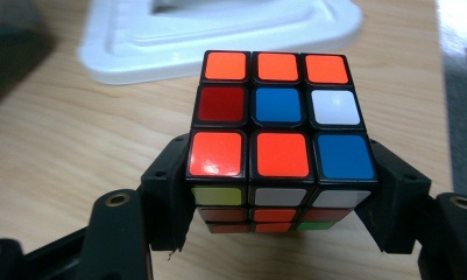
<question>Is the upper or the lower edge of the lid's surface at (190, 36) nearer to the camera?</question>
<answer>Lower</answer>
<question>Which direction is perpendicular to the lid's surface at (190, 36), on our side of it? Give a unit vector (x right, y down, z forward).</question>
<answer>(-0.06, -0.53, -0.84)</answer>
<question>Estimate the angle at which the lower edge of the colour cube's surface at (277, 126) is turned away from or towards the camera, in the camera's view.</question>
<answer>Towards by 34°</answer>
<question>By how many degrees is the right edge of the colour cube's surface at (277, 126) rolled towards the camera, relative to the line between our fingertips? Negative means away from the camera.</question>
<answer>0</answer>
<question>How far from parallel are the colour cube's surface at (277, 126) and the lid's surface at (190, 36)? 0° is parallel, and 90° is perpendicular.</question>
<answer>2°</answer>
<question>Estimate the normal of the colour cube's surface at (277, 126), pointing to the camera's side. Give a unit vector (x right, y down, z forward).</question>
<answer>(-0.04, -0.51, -0.86)</answer>
